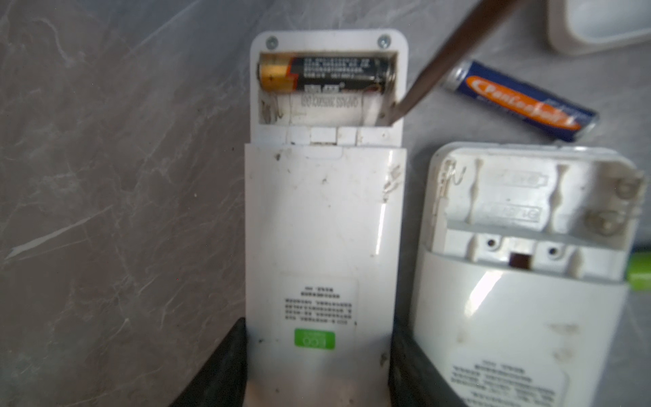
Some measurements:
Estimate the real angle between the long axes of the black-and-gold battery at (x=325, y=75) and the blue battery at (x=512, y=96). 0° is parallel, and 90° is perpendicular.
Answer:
28°
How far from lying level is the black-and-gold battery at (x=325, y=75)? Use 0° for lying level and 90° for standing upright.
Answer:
13°
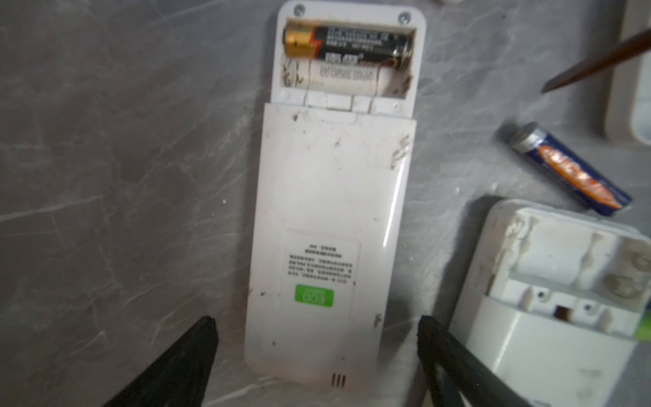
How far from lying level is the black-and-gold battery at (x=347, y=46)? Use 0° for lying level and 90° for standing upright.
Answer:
0°
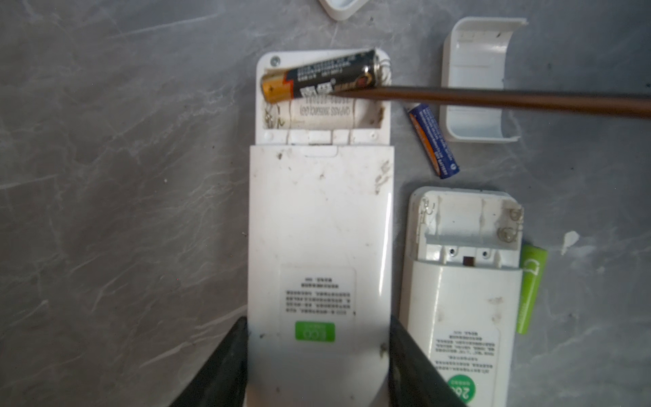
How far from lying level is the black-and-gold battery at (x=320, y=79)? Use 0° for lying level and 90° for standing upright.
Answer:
9°
